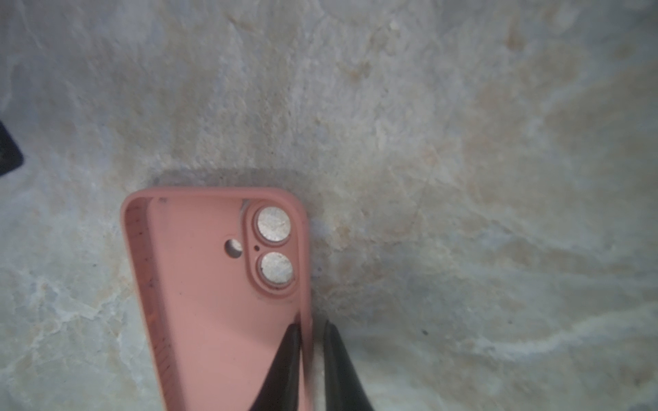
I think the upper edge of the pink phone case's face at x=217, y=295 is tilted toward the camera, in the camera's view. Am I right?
Yes
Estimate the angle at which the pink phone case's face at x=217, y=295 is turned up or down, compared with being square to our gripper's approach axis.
12 deg up
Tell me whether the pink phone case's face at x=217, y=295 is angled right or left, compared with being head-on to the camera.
Left
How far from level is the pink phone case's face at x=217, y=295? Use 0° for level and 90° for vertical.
0 deg
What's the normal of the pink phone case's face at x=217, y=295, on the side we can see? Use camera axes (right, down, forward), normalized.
x=-0.10, y=0.24, z=-0.96
